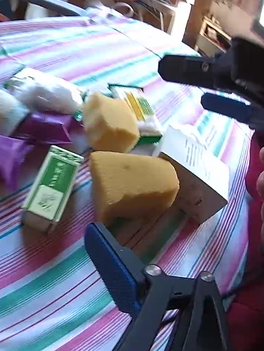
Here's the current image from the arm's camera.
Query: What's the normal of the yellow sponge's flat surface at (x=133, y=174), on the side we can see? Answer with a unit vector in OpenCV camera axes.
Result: (0.28, -0.63, -0.73)
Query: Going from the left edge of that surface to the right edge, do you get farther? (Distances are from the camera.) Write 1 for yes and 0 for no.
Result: 1
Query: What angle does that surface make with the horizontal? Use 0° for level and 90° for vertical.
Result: 10°
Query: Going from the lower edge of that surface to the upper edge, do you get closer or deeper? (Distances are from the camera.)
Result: deeper
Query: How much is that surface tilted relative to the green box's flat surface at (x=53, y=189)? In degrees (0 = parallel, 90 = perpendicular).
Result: 11°
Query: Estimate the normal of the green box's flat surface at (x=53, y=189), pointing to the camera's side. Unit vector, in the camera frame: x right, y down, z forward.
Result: (0.43, -0.50, -0.75)
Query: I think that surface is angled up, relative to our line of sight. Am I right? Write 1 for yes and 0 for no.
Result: 1
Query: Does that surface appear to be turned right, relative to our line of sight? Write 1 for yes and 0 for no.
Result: 1
